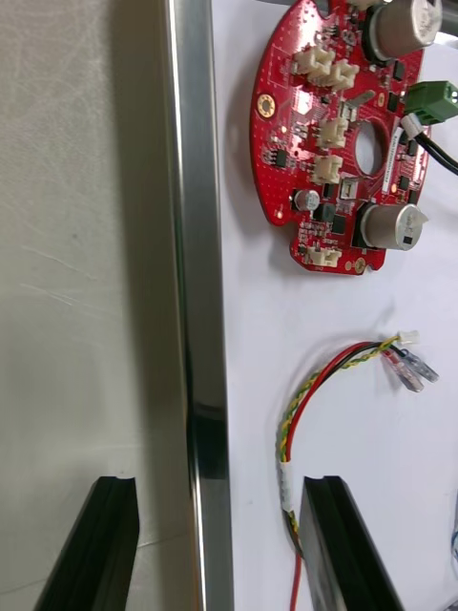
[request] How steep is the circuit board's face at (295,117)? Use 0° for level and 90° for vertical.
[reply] 2 deg
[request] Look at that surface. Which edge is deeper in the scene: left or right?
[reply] right
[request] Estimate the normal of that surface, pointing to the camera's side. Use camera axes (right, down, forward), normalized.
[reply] (0.48, 0.20, -0.85)
